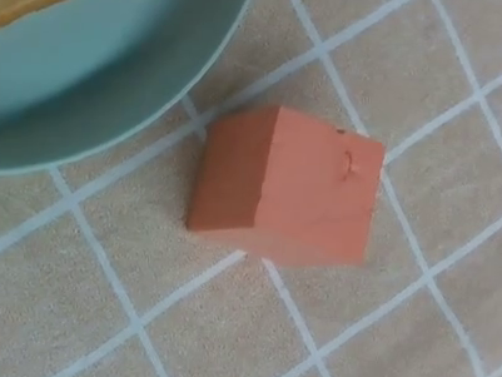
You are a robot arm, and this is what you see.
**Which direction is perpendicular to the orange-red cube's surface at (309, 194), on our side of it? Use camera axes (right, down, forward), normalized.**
[0.55, -0.08, -0.83]

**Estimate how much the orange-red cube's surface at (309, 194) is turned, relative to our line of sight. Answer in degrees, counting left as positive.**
-36

